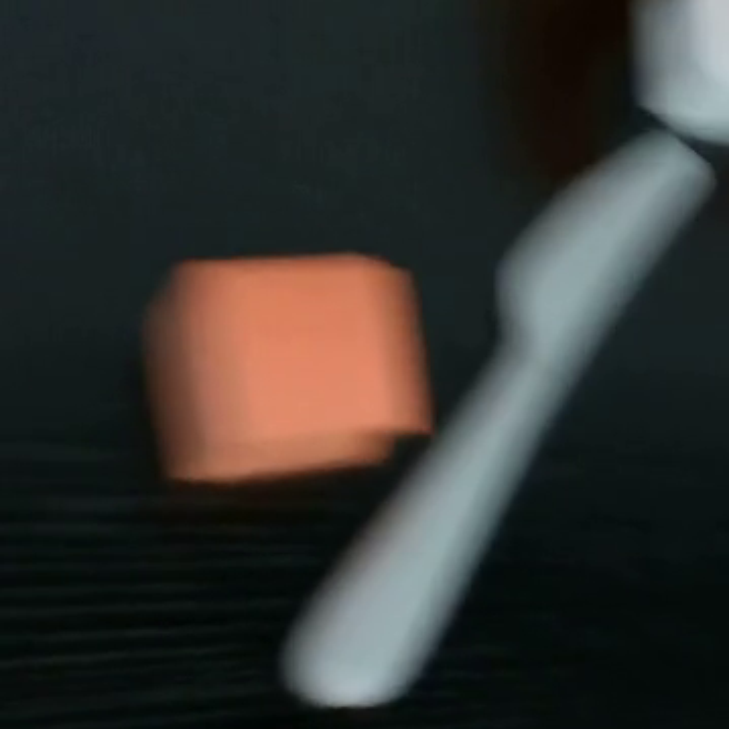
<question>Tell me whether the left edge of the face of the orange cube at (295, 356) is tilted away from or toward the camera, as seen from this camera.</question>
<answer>toward</answer>
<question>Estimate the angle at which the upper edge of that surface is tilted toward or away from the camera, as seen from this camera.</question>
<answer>away by 19°</answer>
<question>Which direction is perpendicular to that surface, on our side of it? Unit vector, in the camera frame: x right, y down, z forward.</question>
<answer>x=0.29, y=-0.31, z=-0.90</answer>
